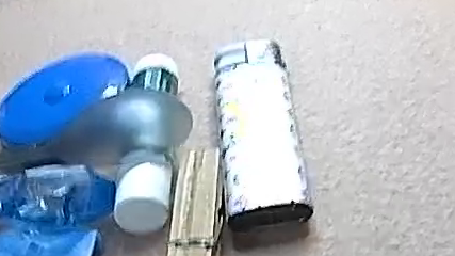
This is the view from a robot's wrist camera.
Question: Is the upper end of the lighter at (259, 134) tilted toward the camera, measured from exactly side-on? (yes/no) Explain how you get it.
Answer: Ends: upper (247, 40); lower (270, 229)
Axis, lower to upper (right, down, forward): [-0.05, -0.62, 0.78]
Result: no

